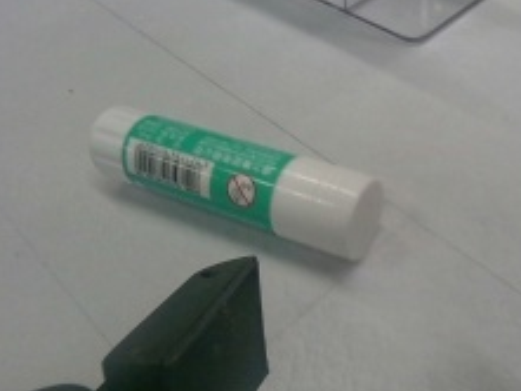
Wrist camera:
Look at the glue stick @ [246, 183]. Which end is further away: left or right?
left
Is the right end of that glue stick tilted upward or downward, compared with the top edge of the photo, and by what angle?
17° down
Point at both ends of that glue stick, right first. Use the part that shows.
[379, 223] and [90, 135]
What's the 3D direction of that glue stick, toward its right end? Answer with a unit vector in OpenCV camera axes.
x=0.83, y=0.25, z=-0.50
